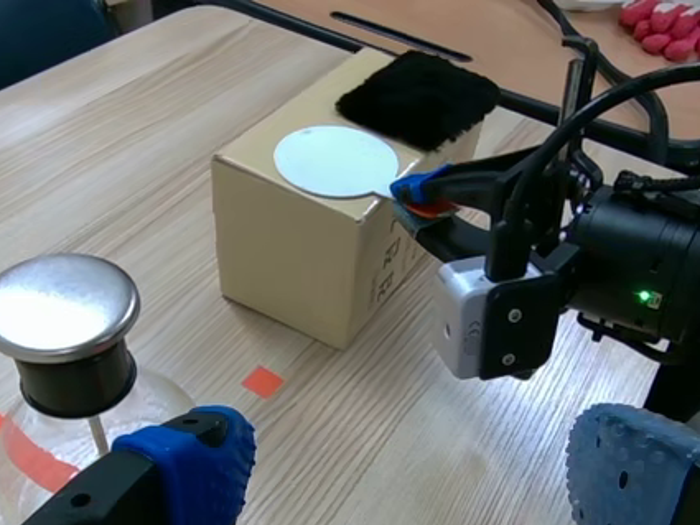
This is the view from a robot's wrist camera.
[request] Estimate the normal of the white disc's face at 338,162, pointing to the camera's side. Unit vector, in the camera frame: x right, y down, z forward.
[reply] x=0.07, y=-0.74, z=-0.66
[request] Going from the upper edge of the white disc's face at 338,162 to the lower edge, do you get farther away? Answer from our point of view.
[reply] nope
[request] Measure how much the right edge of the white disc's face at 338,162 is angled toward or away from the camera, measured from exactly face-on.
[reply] away by 6 degrees
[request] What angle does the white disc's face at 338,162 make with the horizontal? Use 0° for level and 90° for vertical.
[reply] 2 degrees
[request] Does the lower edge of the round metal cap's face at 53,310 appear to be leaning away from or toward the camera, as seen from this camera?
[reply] toward
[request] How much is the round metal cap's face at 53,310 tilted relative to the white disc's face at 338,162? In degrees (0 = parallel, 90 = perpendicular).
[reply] 4 degrees
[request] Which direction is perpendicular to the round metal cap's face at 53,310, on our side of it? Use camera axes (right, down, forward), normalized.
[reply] x=0.14, y=-0.75, z=-0.64
